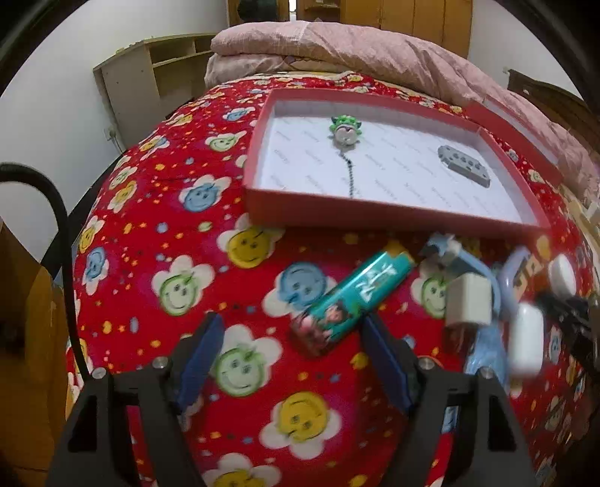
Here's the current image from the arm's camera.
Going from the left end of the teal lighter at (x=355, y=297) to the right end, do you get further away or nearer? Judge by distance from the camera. further away
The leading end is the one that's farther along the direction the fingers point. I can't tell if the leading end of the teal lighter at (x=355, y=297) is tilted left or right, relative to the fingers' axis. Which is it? right
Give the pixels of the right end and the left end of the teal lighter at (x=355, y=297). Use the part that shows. (x=406, y=249) and (x=302, y=341)
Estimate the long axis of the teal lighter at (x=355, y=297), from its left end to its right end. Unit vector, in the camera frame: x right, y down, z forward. x=0.78, y=-0.54, z=0.32
